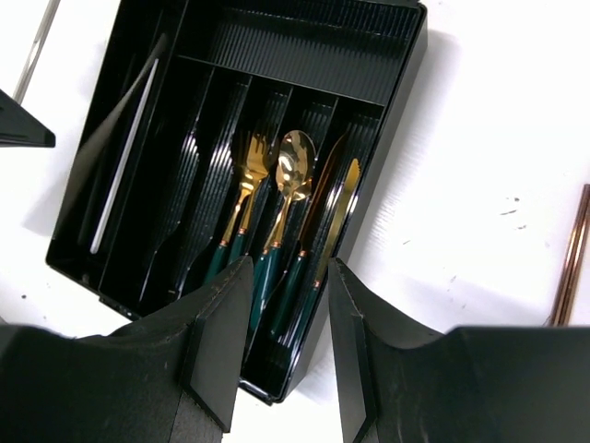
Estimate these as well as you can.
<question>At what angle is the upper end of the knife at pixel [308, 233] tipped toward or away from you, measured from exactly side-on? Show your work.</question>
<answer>Ends: upper [340, 131]; lower [275, 338]
Axis, lower to upper (right, down, forward): (0.30, -0.95, -0.04)
Result: Toward by 4 deg</answer>
